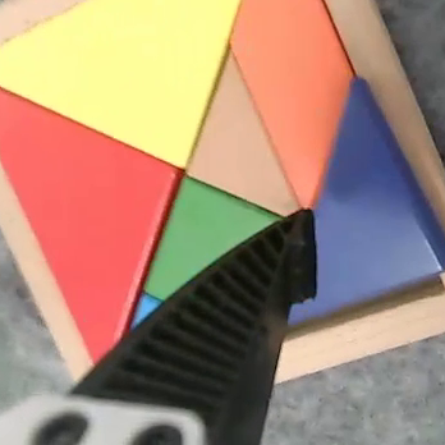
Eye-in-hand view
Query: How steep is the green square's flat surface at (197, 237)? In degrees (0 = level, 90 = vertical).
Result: 1°
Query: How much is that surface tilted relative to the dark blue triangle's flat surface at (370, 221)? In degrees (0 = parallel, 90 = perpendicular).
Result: 2°
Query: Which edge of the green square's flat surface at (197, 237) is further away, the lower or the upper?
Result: the lower edge
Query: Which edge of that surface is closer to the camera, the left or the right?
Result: the right edge
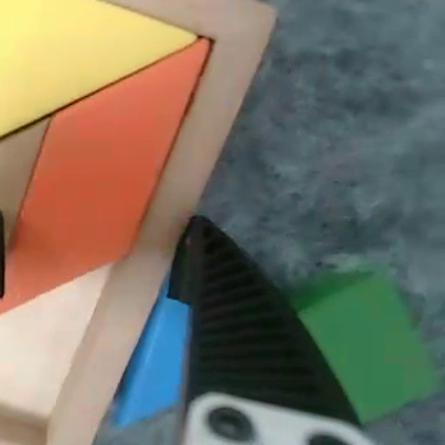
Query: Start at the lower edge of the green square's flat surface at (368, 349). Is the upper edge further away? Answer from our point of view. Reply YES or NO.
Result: NO
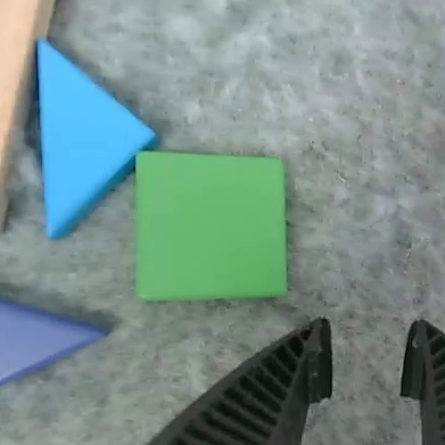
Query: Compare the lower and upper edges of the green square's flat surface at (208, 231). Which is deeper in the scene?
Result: the upper edge
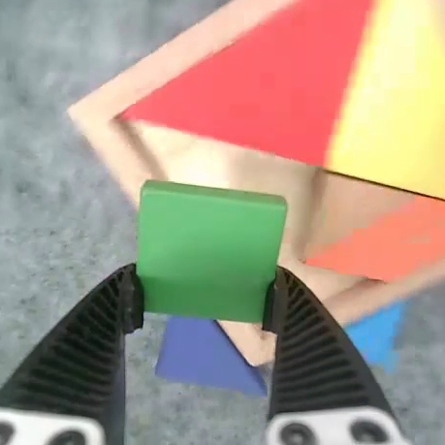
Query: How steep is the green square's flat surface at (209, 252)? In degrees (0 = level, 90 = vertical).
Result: 4°
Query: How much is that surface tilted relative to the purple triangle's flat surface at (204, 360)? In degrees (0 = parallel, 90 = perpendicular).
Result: 5°
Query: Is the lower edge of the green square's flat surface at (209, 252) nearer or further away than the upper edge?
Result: further away
